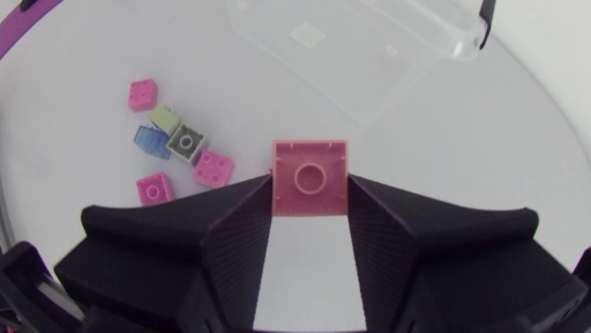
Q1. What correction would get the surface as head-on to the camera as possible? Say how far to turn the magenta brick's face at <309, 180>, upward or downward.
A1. turn it down by 4°

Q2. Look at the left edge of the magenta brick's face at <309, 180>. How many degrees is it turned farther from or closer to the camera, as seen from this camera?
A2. farther by 1°

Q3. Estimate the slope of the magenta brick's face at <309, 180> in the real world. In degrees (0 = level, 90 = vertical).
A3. 13°

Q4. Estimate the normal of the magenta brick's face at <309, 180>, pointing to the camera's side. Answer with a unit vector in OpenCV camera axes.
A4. (-0.07, -0.13, -0.99)

